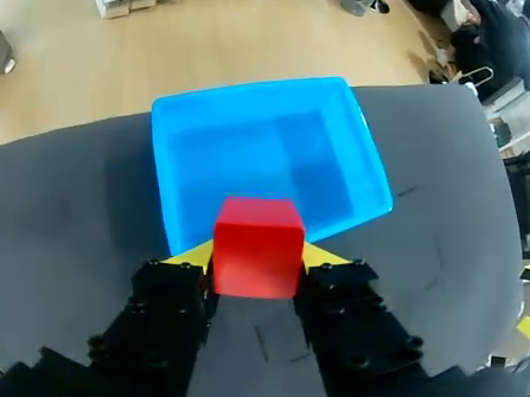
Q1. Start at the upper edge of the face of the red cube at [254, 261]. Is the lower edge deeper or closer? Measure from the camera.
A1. Deeper.

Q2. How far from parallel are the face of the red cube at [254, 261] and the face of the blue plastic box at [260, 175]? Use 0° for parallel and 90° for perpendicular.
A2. 23°.

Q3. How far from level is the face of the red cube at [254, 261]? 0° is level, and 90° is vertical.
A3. 24°.

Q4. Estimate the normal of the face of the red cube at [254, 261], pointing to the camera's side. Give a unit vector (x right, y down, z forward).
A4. (0.03, 0.21, -0.98)

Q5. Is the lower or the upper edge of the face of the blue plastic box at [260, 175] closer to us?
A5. Lower.

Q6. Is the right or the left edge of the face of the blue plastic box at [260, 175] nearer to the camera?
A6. Left.

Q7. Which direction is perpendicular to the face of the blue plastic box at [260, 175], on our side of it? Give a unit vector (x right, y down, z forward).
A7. (0.21, -0.15, -0.97)

